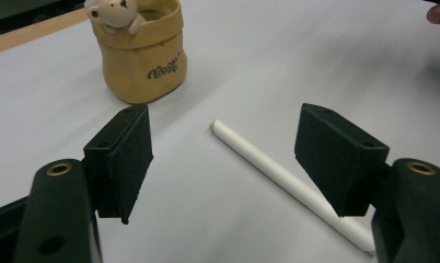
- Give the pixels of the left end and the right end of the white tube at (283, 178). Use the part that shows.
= (211, 123) and (377, 250)
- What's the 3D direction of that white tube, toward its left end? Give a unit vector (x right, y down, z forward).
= (-0.71, -0.56, 0.43)
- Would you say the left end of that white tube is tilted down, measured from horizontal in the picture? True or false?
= false
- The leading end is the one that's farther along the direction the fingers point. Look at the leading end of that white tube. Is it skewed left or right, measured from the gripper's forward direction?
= left
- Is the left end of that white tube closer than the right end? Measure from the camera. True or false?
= false
